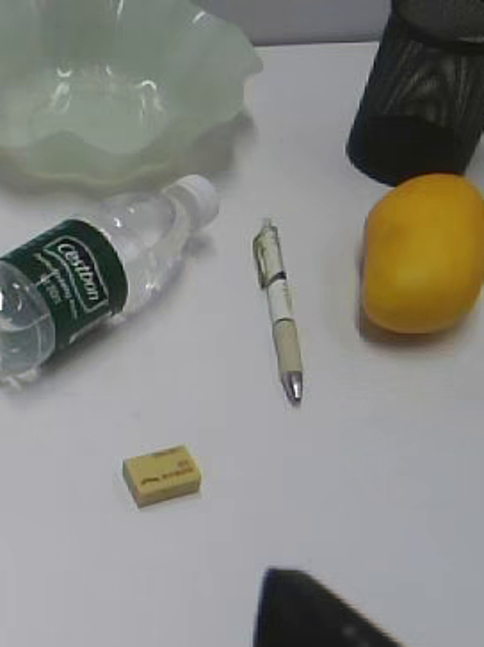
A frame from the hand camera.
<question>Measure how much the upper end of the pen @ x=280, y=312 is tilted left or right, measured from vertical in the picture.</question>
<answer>11° left</answer>
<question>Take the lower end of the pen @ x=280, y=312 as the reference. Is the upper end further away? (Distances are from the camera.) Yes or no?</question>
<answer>yes</answer>
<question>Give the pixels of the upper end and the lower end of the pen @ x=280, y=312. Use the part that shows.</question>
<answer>x=262, y=220 and x=298, y=403</answer>
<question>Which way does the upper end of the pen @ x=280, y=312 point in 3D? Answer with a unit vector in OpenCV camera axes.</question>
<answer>x=-0.11, y=-0.70, z=0.71</answer>
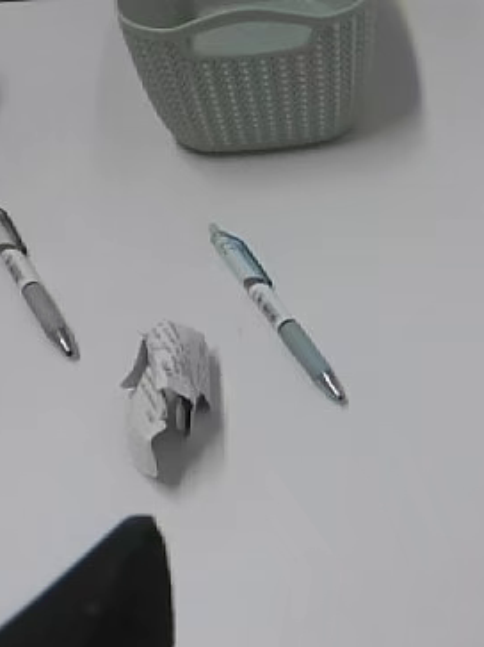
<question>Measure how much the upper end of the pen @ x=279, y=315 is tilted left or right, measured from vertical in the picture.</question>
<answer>35° left</answer>
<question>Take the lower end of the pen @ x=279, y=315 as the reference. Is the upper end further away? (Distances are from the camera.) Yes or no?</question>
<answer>yes</answer>
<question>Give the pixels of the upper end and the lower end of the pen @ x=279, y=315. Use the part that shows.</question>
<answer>x=213, y=223 and x=342, y=404</answer>
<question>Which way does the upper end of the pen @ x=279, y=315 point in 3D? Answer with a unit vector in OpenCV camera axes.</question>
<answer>x=-0.40, y=-0.61, z=0.68</answer>
